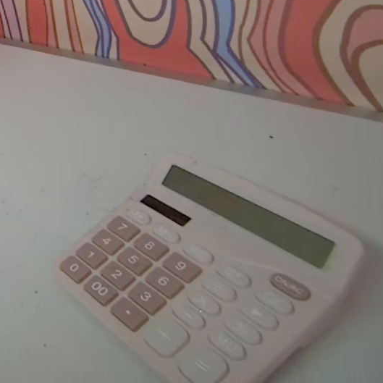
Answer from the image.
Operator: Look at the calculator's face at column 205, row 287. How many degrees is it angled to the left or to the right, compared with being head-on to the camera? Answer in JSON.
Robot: {"direction": "left", "degrees": 9}
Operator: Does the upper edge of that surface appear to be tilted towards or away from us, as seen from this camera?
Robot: Away.
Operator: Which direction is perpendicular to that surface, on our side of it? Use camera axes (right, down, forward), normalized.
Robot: (-0.15, -0.69, -0.71)
